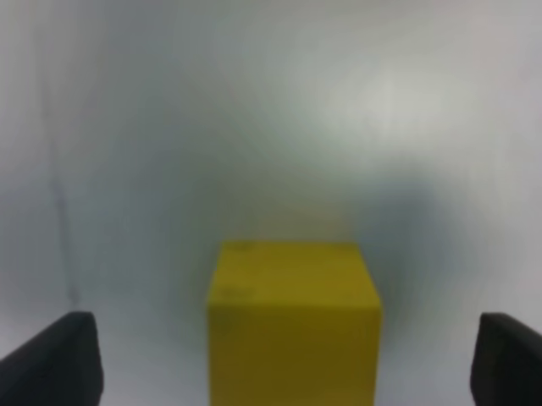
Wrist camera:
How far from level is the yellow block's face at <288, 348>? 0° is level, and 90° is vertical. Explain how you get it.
Normal (right, down, forward): (0.01, 0.32, -0.95)
Up: (-0.03, 0.39, -0.92)
Result: 5°
